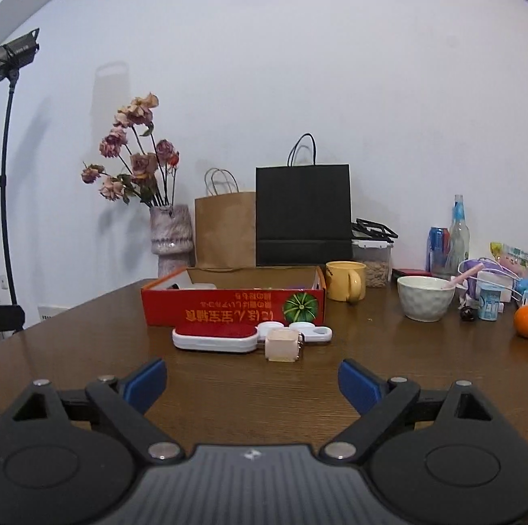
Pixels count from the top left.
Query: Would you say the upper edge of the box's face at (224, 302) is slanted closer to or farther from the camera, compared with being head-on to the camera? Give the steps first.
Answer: Normal (right, down, forward): (-0.12, 0.19, -0.98)
Result: Closer to the camera.
